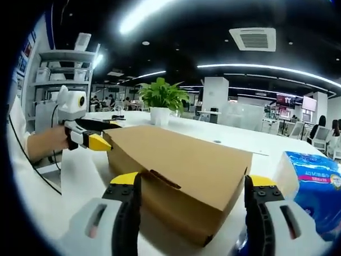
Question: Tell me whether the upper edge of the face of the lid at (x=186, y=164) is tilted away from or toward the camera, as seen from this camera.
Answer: away

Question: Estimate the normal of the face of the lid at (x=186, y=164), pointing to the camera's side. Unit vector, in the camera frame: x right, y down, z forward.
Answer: x=0.04, y=-0.97, z=-0.22

